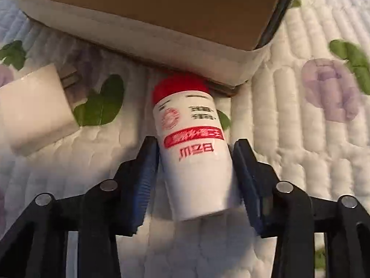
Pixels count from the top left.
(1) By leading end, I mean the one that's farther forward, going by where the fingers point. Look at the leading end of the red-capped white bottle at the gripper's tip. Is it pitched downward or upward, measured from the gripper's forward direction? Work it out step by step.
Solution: Ends: upper 176,74; lower 208,215
Axis, lower to upper (right, down, forward): (-0.20, -0.93, 0.32)
Fingers: (0.05, -0.48, 0.88)
Result: Upward.
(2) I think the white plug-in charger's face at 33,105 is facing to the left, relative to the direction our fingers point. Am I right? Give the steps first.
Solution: Normal (right, down, forward): (0.12, -0.24, -0.96)
Fingers: (0.05, -0.48, 0.88)
Result: No.
